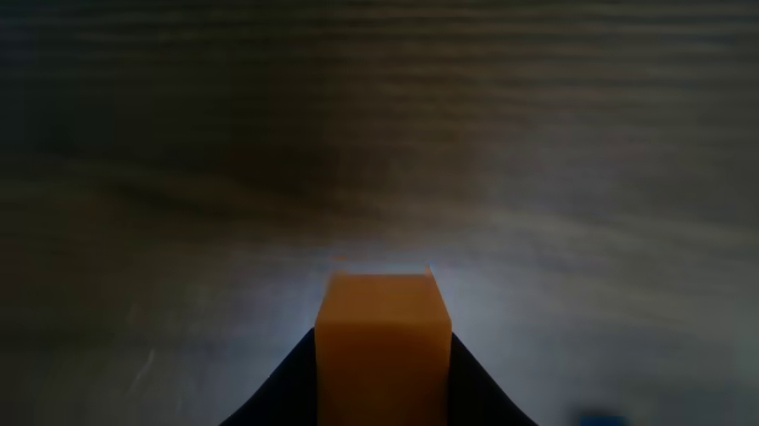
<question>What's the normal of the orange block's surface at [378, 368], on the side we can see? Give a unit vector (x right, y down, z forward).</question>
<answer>(0.05, 0.11, -0.99)</answer>
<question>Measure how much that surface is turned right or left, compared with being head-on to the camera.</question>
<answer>3° right</answer>
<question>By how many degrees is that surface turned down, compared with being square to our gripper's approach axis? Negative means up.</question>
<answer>-21</answer>
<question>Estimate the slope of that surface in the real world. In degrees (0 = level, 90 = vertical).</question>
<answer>0°</answer>
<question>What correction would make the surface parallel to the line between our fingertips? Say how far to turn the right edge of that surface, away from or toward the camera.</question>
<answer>turn it 6° toward the camera</answer>
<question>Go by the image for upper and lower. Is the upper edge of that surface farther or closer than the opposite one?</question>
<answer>closer</answer>
